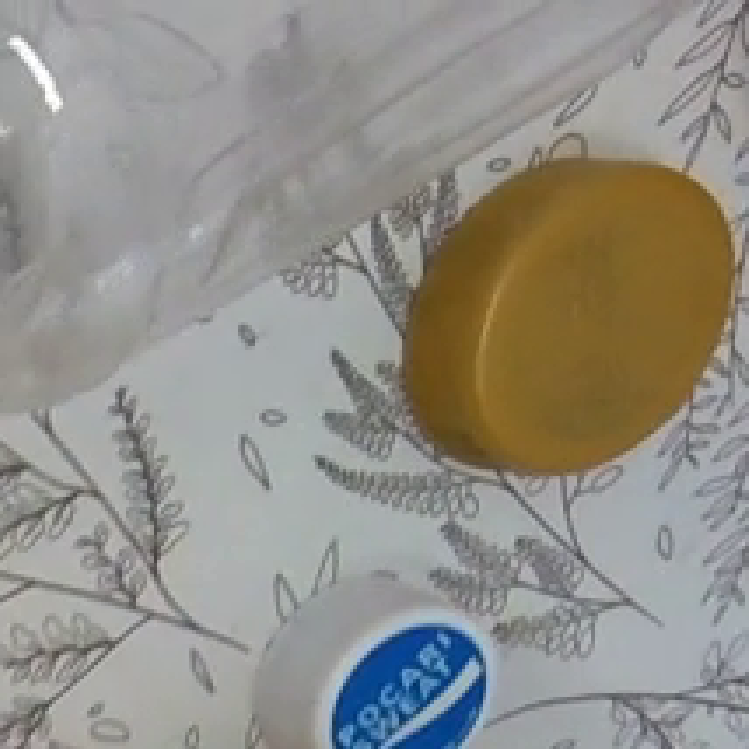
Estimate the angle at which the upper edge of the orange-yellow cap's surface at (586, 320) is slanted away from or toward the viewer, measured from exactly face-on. toward by 10°
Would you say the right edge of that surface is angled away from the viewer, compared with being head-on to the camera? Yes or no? yes
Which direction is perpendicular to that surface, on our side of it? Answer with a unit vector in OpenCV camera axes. [0.57, 0.14, -0.81]
